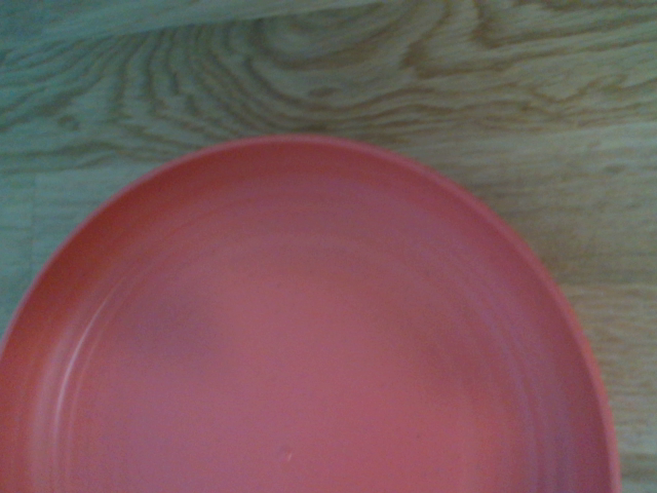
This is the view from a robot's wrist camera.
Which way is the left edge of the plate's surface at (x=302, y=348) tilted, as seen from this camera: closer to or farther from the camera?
Farther

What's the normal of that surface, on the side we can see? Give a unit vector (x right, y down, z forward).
[-0.18, -0.05, -0.98]

